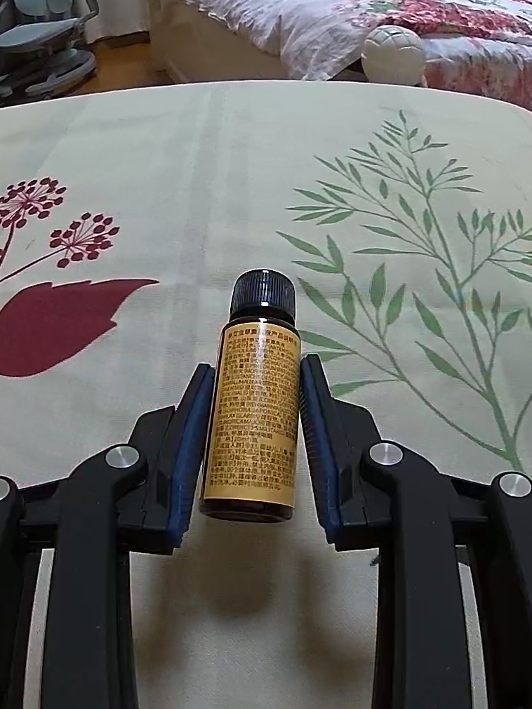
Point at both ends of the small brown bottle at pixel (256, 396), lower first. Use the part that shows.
(244, 521) and (267, 269)
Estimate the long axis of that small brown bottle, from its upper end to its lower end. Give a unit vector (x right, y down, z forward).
x=-0.07, y=0.88, z=-0.47
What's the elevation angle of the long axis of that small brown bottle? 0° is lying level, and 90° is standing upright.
4°
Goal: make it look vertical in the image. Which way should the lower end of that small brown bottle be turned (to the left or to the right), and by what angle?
turn it right by 5°
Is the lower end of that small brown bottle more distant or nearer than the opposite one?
nearer
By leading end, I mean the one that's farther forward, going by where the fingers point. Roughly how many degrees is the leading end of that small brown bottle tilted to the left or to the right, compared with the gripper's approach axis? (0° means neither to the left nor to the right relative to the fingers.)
right by 6°
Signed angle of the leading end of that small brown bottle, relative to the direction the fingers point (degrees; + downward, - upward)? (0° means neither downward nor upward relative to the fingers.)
-35
